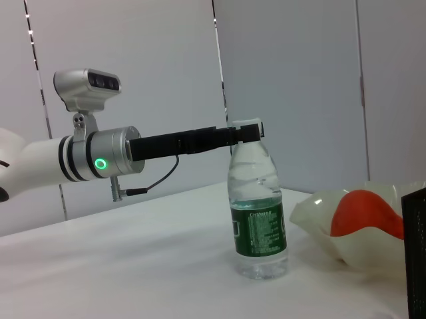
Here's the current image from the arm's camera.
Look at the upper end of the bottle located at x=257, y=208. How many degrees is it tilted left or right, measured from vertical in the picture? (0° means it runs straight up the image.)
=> 6° left
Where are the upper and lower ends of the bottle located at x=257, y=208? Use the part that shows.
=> x=250, y=141 and x=264, y=279
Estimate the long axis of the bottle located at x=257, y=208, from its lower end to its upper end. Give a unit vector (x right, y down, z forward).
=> x=-0.11, y=-0.99, z=-0.06
